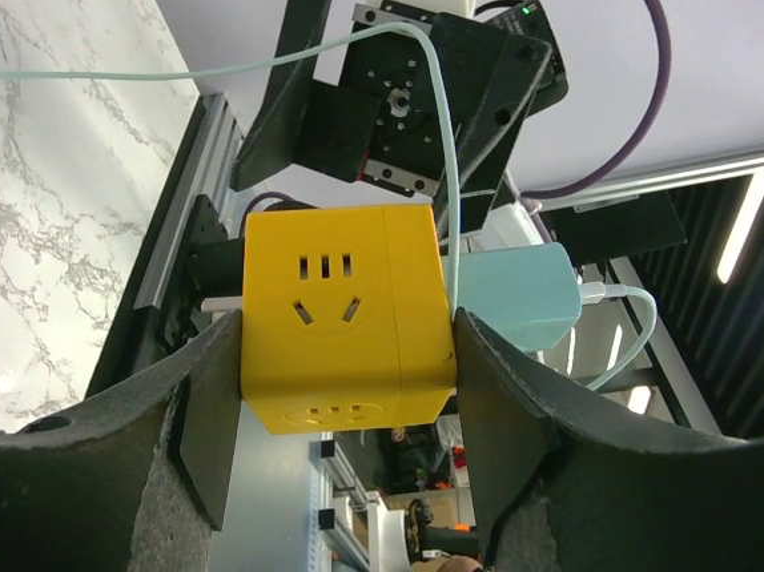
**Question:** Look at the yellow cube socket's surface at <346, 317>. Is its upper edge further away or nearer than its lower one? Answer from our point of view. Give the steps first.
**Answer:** Normal (right, down, forward): [0.04, -0.43, -0.90]
Result: Further away

